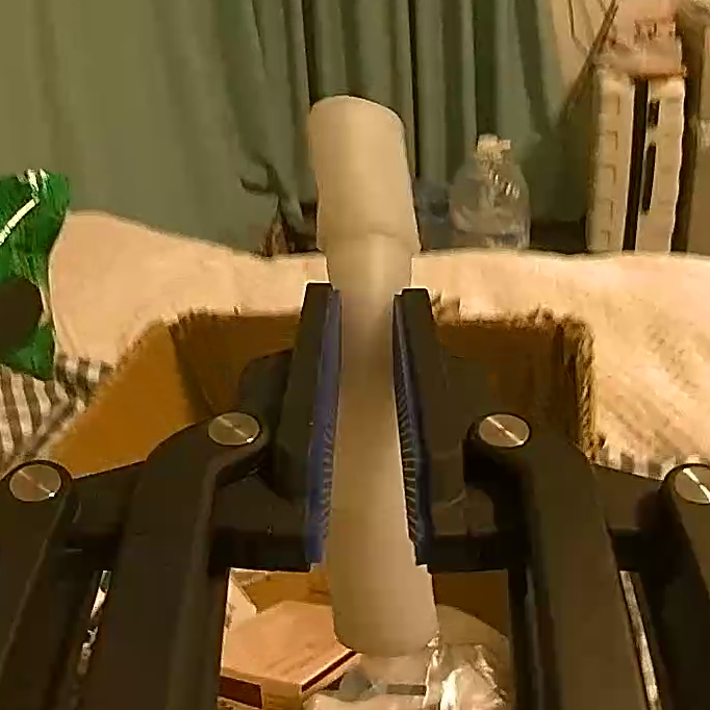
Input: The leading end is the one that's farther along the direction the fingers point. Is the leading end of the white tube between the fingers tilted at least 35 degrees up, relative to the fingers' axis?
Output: yes
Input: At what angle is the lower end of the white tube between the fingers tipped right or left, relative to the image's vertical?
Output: right by 1 degree
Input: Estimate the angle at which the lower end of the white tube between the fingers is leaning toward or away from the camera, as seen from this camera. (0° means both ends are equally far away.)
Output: away from the camera by 3 degrees
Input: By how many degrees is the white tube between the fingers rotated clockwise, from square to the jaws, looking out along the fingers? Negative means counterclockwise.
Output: -2
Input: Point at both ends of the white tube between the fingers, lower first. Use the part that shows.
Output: <374, 656> and <361, 96>
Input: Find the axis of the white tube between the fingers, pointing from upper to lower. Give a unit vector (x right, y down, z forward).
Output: (0.02, 1.00, 0.01)
